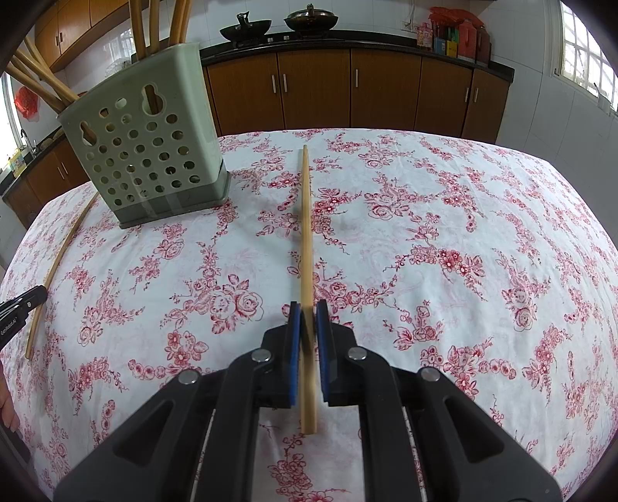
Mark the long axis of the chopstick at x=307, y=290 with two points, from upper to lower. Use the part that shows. x=306, y=144 and x=309, y=433
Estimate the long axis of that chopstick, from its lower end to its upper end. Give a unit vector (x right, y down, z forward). (-0.01, -0.77, 0.64)
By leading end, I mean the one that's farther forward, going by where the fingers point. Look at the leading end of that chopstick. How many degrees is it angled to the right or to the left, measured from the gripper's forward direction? 1° left
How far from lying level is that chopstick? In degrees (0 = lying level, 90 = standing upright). 0°
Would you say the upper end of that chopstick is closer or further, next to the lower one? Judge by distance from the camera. further
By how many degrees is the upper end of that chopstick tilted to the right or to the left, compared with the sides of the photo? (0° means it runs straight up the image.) 1° left
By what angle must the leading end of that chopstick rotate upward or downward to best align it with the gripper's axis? turn it 36° down
